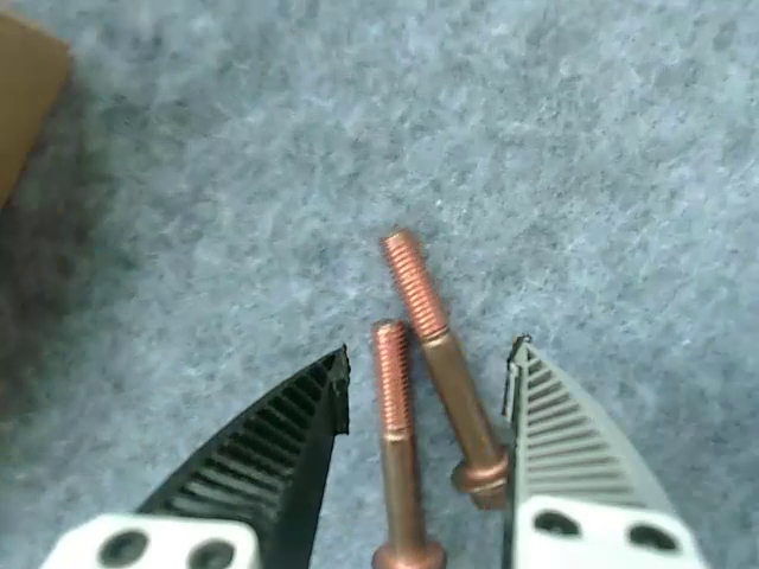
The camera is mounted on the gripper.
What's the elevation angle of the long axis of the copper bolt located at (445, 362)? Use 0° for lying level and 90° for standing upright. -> 5°.
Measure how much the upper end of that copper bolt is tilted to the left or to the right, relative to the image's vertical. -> Left by 21°.
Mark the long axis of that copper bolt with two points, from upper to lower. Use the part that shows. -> (396, 231) and (500, 507)
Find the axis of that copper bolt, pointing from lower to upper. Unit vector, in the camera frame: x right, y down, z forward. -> [-0.36, -0.93, -0.06]
